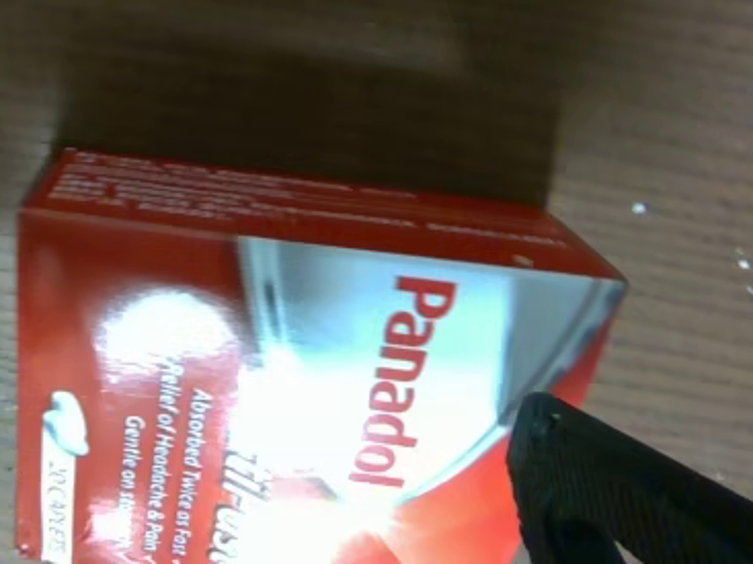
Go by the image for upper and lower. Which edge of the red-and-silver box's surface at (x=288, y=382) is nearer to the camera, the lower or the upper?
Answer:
the upper edge
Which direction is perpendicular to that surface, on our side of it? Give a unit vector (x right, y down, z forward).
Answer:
(0.18, 0.45, -0.87)
